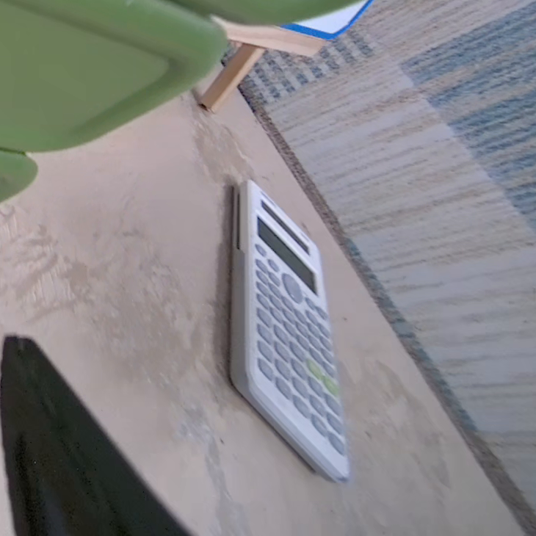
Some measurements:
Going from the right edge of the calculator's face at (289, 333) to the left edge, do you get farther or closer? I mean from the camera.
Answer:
closer
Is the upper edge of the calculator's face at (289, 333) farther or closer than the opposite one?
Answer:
farther
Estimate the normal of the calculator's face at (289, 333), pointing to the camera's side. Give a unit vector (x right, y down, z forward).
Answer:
(0.85, -0.34, -0.40)
